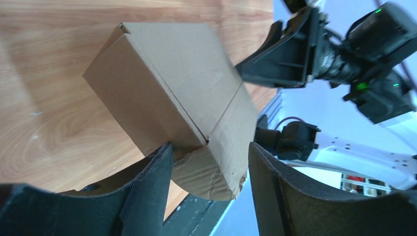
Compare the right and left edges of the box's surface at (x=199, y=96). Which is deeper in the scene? The right edge.
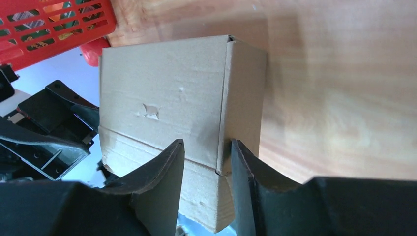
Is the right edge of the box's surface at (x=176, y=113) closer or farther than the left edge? Closer.
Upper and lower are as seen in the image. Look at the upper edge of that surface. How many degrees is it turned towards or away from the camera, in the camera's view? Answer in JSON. {"direction": "towards", "degrees": 5}
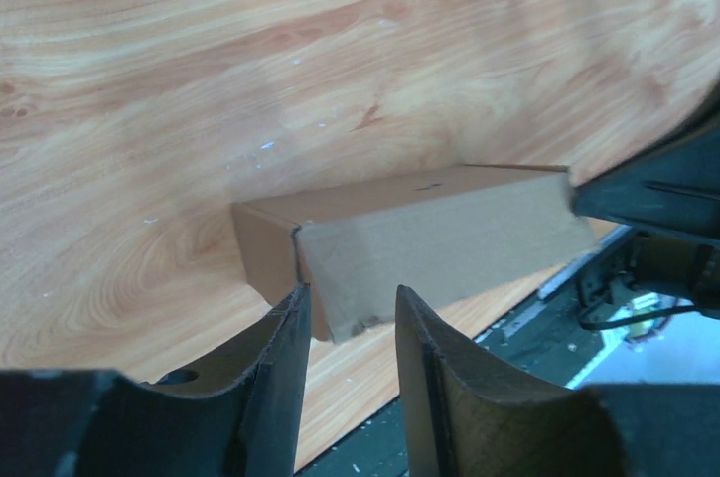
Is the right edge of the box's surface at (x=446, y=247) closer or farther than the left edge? Farther.
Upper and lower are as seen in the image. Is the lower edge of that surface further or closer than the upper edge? Closer.
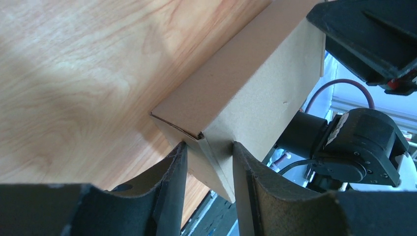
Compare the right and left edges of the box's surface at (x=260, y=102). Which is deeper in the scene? The right edge.
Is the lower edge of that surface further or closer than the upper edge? Further.
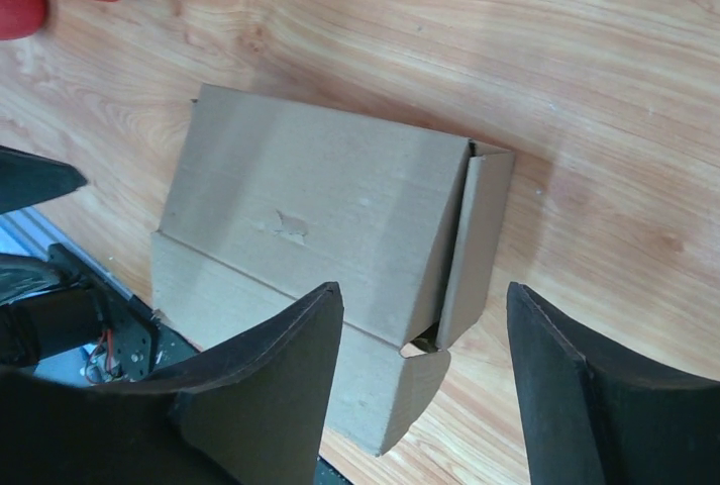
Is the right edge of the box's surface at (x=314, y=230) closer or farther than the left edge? Closer.
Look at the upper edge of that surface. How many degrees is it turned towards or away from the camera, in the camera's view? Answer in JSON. {"direction": "away", "degrees": 6}
